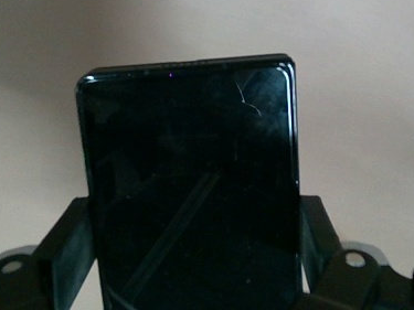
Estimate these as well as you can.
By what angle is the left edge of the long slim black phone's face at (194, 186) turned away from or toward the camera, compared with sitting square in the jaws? Toward by 2°.
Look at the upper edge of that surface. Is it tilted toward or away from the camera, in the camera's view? Toward.
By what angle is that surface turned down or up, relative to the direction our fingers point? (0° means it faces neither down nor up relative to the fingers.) Down by 1°.
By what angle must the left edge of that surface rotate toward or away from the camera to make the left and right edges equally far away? Turn it toward the camera by 2°.
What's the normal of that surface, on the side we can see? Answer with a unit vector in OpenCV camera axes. [0.00, 0.34, -0.94]
